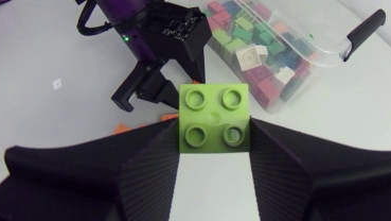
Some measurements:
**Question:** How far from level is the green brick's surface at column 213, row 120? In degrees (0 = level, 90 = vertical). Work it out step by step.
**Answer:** Normal (right, down, forward): [-0.07, -0.05, -1.00]
Up: [0.02, -0.45, -0.89]
Result: 24 deg

